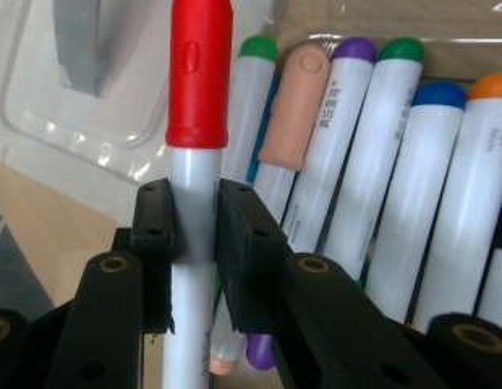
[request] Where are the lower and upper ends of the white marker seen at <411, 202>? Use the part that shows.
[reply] <381, 315> and <443, 81>
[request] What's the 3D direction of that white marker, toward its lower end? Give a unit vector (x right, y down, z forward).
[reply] (-0.22, 0.98, 0.01)
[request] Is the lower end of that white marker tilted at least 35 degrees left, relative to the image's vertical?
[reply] nope
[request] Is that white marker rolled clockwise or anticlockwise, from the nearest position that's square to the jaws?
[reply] clockwise
